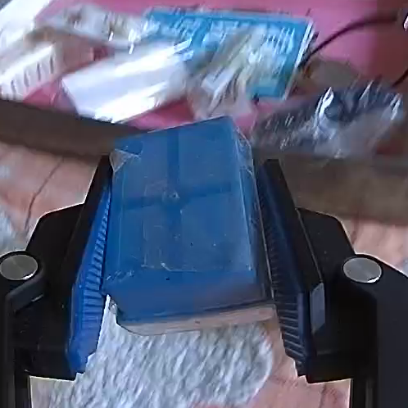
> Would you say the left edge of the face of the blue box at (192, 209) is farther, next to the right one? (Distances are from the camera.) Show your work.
Normal (right, down, forward): x=-0.18, y=-0.55, z=-0.82
Result: Yes.
